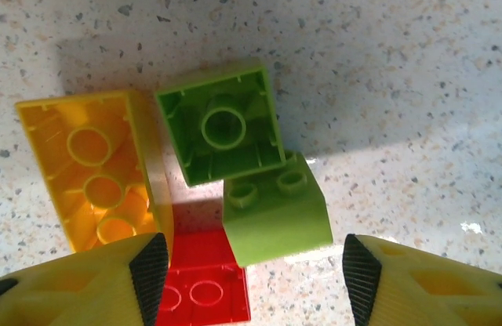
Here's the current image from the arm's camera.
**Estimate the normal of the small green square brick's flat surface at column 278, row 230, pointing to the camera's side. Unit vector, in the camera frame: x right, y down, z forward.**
x=0.06, y=0.45, z=-0.89

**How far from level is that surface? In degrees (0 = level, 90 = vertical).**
0°.

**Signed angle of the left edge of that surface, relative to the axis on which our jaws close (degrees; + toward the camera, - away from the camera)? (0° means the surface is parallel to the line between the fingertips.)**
5

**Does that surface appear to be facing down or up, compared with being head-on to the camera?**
Down.

